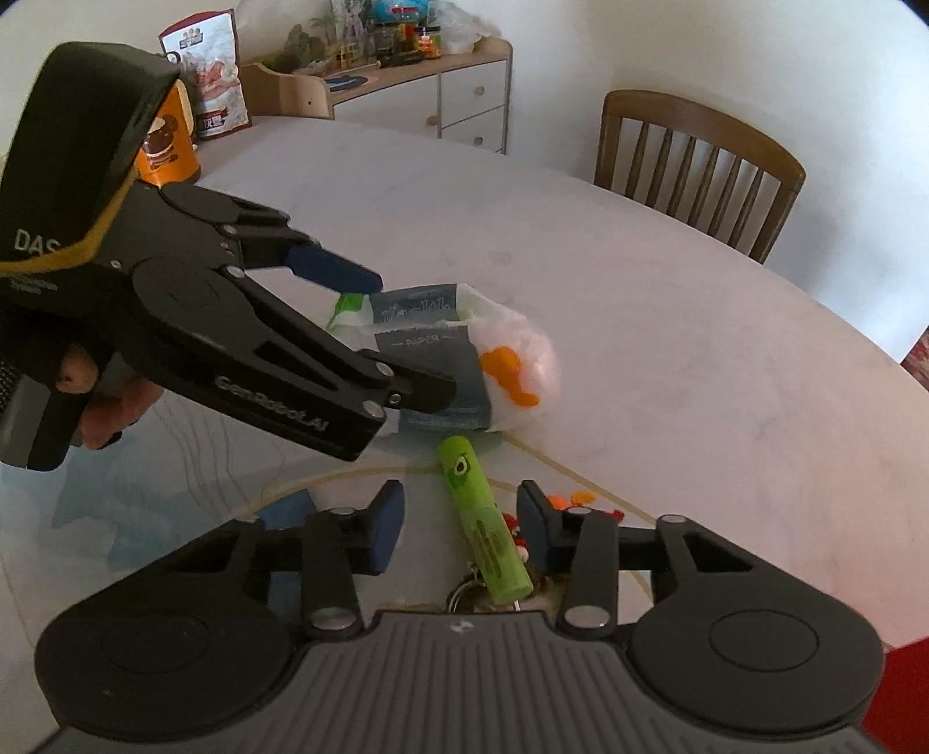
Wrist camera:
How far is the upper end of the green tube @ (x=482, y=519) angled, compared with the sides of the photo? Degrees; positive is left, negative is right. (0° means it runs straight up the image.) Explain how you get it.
Ends: upper (x=449, y=436); lower (x=515, y=601)
Result: 22

